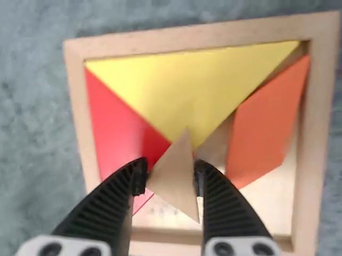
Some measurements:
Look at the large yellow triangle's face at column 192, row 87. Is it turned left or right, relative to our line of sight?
left
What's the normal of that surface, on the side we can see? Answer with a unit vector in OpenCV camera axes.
[-0.24, 0.26, -0.94]
